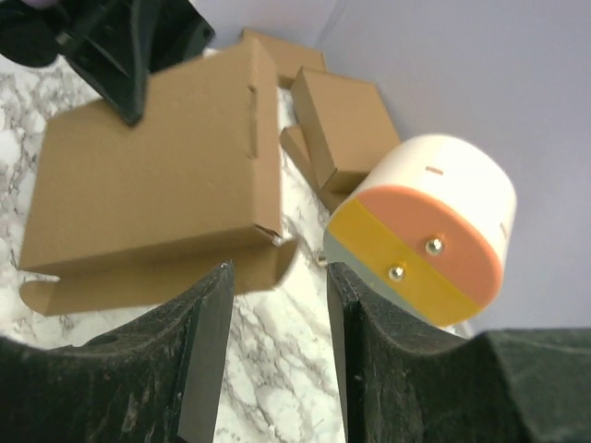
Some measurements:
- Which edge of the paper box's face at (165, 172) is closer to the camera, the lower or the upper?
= Lower.
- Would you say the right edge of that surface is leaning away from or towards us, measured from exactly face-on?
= Towards.
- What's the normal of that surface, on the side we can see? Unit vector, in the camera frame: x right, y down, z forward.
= [-0.39, -0.28, -0.88]
